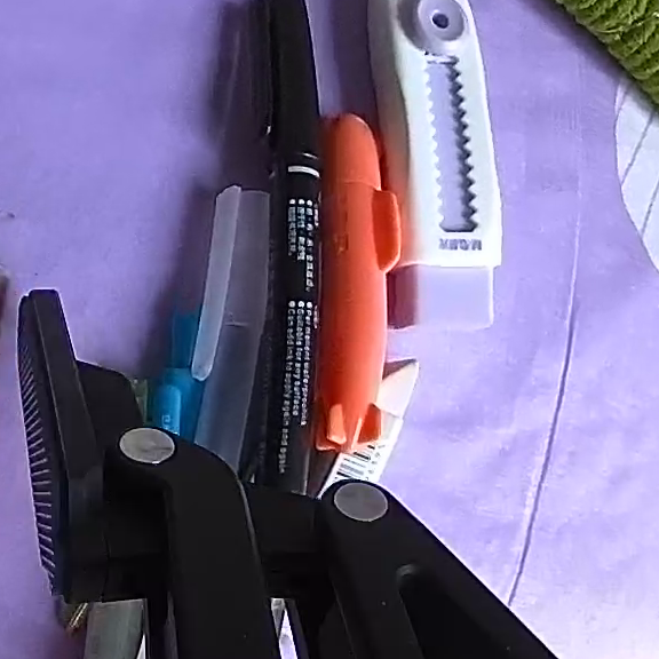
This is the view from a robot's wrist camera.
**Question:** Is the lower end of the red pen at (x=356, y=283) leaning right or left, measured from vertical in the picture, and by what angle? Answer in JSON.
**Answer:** {"direction": "left", "degrees": 2}

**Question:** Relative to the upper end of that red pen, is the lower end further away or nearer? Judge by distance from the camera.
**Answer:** Nearer.

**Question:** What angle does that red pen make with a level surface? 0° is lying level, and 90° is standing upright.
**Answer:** 9 degrees.

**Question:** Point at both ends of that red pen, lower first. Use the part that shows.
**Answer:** (x=341, y=452) and (x=356, y=114)

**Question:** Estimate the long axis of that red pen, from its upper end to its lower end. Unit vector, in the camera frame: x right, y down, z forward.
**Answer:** (-0.05, 0.96, -0.27)

